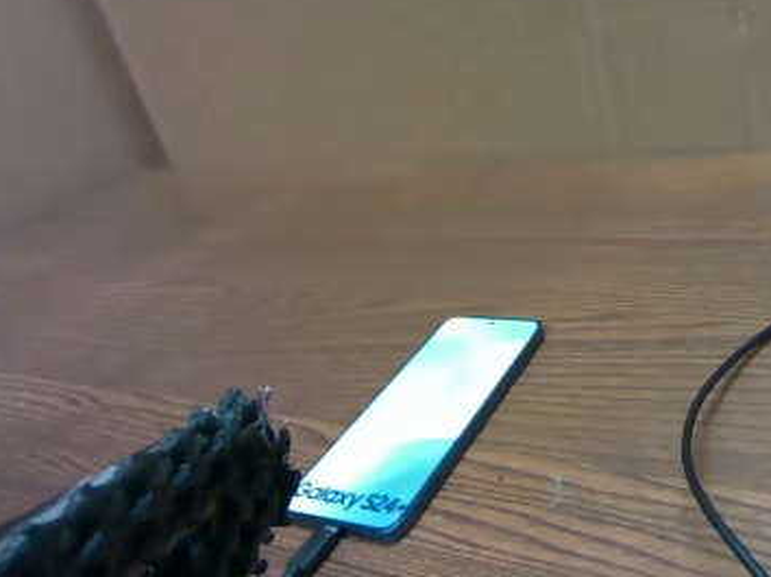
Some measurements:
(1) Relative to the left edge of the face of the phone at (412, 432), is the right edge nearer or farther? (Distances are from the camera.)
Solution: nearer
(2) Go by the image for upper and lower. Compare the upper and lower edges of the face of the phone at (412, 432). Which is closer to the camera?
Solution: the lower edge
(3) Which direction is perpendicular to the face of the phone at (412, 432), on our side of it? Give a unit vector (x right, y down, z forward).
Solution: [-0.35, -0.83, -0.44]
